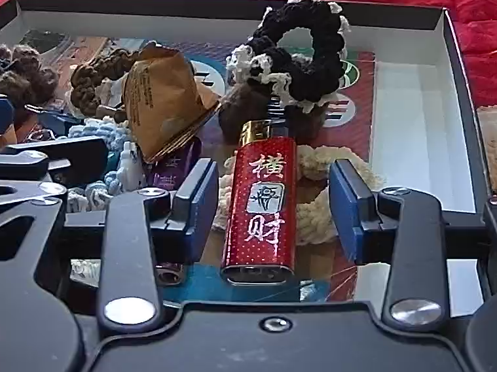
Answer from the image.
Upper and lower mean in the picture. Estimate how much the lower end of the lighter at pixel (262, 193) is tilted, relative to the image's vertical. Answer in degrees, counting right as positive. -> -3
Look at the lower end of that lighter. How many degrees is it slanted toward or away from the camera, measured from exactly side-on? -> 47 deg toward
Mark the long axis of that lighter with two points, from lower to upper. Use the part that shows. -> (258, 285) and (266, 100)
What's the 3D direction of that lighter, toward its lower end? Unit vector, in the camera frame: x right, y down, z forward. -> [-0.06, 0.70, -0.72]
